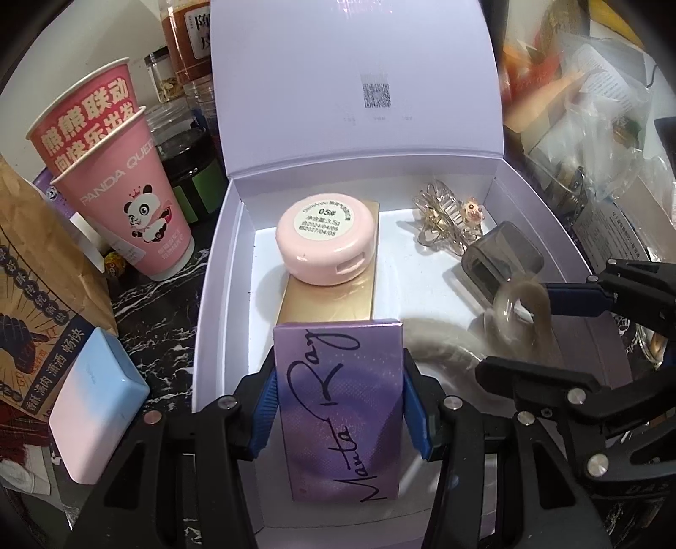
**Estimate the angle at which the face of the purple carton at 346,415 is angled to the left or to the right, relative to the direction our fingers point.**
to the left by 4 degrees

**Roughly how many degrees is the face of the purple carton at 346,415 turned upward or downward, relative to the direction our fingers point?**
upward by 20 degrees

